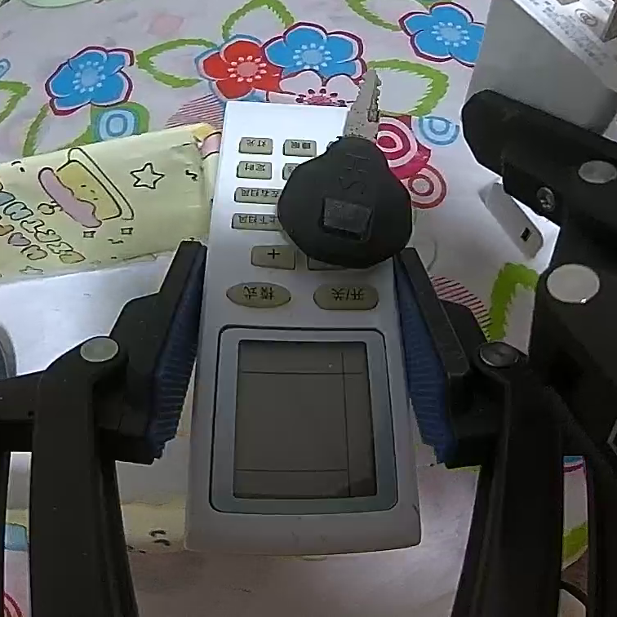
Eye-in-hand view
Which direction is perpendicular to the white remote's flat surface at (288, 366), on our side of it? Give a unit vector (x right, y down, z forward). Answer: [0.06, -0.39, -0.92]
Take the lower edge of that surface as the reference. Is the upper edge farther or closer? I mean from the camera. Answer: farther
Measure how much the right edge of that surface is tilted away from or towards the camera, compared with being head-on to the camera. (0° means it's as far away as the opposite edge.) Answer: away from the camera by 2°
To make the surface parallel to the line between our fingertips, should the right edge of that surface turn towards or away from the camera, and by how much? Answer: turn it towards the camera by 1°
